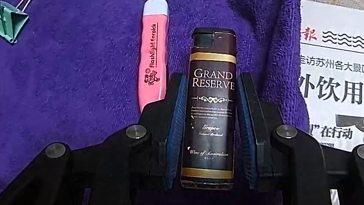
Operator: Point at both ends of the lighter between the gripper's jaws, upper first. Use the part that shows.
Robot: (213,28) and (207,189)
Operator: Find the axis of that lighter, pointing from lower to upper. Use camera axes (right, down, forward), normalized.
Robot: [0.08, -0.98, 0.19]
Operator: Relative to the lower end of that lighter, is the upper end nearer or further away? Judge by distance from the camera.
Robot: Further away.
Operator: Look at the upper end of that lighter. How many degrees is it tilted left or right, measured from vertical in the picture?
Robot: Right by 2 degrees.
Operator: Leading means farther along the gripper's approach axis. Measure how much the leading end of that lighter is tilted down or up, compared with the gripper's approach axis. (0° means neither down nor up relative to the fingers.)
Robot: Up by 45 degrees.
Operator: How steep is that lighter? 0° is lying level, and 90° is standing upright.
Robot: 3 degrees.
